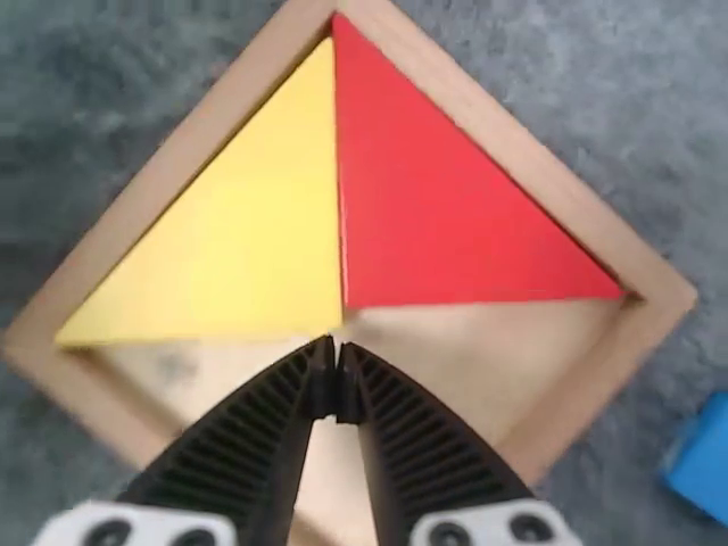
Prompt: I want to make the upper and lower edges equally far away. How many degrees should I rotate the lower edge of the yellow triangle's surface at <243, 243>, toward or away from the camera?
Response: 0 deg

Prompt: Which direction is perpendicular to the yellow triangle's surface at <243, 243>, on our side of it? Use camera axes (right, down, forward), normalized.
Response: (0.01, 0.05, -1.00)

